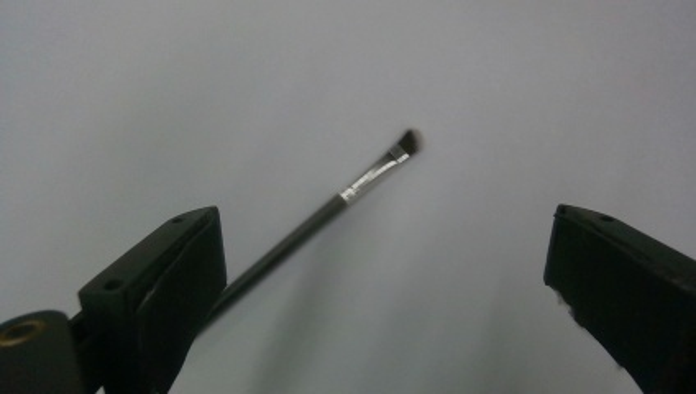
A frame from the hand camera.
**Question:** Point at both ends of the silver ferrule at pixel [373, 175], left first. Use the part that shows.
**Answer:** [344, 200] and [403, 149]

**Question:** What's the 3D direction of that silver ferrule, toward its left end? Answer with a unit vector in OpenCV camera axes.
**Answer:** x=-0.75, y=0.64, z=-0.18

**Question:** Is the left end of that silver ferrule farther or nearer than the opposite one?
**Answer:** Nearer

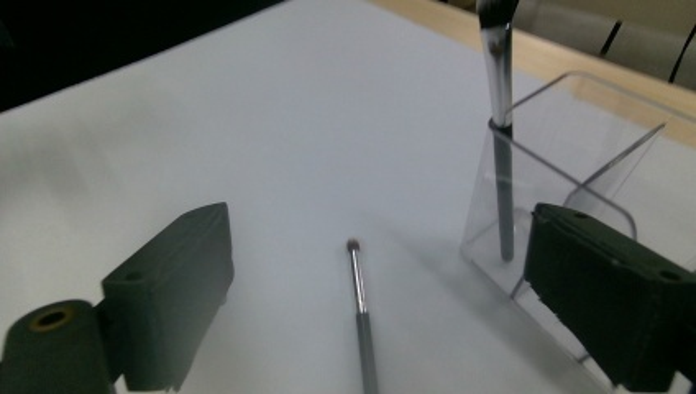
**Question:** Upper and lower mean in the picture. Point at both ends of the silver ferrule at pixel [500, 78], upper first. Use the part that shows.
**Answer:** [496, 26] and [503, 126]

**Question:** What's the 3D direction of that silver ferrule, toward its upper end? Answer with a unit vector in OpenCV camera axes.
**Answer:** x=-0.34, y=-0.66, z=-0.67

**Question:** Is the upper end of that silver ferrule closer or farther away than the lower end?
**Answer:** Closer

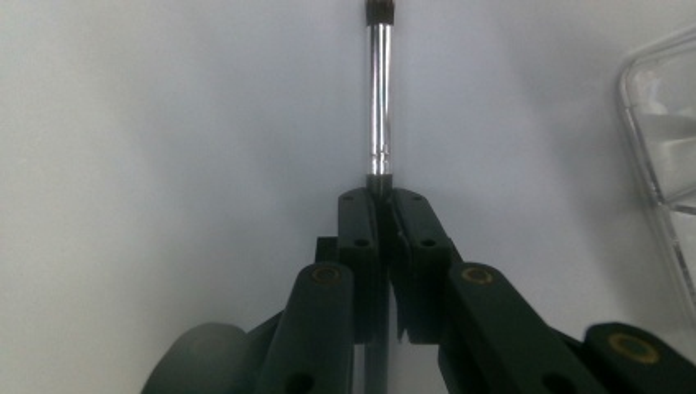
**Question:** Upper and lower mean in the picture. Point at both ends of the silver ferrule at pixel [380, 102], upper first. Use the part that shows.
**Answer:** [379, 23] and [380, 174]

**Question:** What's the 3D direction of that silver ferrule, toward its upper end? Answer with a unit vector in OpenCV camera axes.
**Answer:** x=-0.02, y=-0.99, z=-0.15

